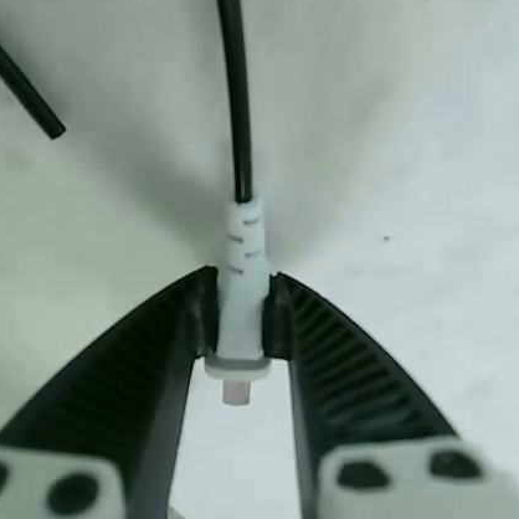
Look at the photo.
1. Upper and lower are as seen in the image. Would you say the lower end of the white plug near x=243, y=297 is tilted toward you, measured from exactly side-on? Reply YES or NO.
NO
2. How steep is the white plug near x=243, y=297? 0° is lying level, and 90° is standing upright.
15°
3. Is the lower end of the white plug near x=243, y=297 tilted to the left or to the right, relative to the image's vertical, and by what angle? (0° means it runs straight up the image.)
to the left by 4°
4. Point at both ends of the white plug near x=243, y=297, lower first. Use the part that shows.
x=236, y=404 and x=250, y=196
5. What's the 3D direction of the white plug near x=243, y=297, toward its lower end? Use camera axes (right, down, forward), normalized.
x=-0.07, y=0.88, z=0.47
